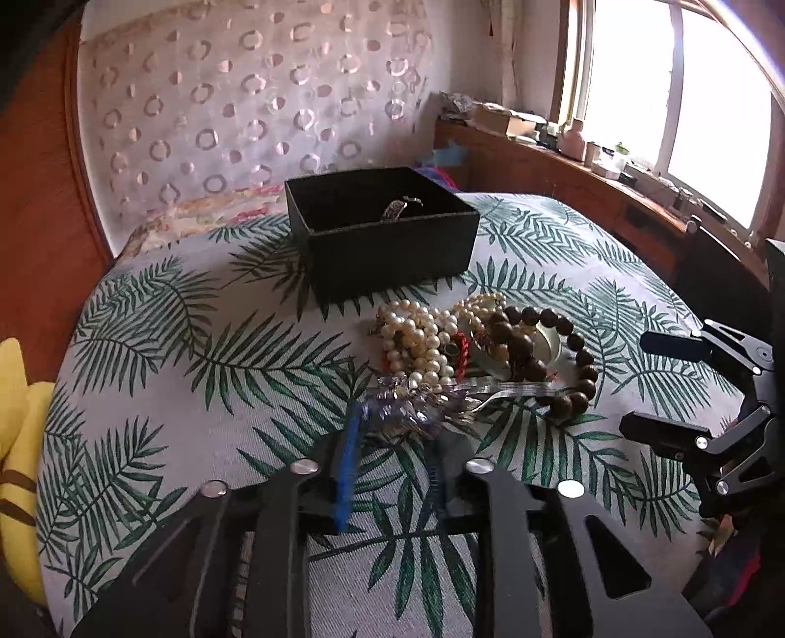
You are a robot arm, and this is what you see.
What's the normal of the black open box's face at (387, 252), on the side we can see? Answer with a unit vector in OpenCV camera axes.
(0.41, 0.65, -0.64)
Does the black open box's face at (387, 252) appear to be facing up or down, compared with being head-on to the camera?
Down.
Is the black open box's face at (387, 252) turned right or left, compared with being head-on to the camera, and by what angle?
Right by 27 degrees.
